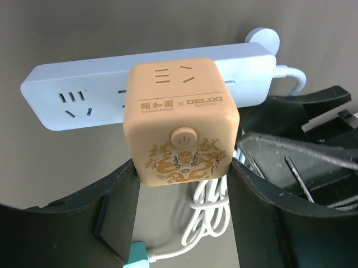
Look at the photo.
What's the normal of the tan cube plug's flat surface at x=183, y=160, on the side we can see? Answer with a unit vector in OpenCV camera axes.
[0.13, 0.59, -0.80]
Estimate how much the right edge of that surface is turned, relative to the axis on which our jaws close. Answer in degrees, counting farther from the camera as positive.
9
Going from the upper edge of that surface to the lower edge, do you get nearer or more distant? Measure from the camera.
more distant
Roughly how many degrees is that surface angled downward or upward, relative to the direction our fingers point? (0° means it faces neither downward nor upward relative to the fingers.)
up by 13 degrees
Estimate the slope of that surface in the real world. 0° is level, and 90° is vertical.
20 degrees
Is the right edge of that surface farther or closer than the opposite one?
farther
